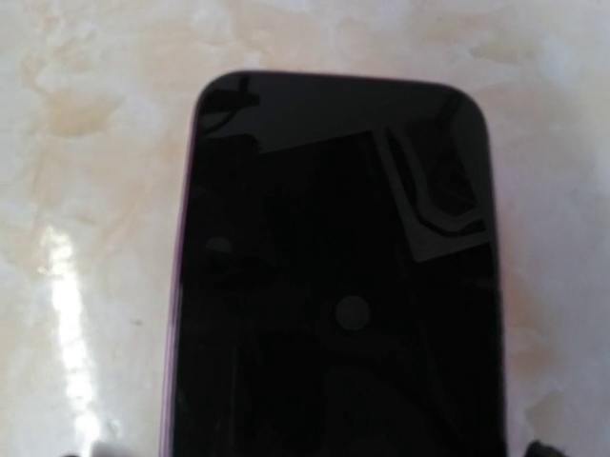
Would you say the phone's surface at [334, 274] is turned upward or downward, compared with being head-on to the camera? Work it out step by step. Normal (right, down, forward): x=0.05, y=-0.25, z=-0.97
Result: up
